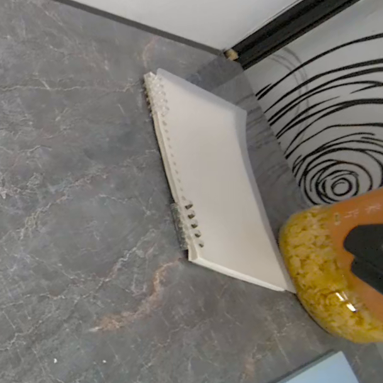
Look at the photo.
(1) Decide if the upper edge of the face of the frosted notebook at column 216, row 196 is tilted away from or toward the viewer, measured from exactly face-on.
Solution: Away from the viewer
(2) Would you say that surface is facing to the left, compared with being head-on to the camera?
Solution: No
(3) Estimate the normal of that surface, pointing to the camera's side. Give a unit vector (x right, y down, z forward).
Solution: [0.82, -0.38, -0.43]
